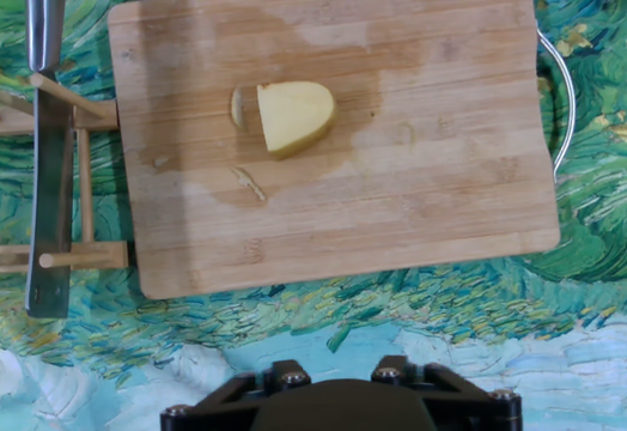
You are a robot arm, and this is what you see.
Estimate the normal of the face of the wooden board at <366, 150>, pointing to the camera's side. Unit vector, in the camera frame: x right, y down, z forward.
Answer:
(-0.07, -0.01, -1.00)
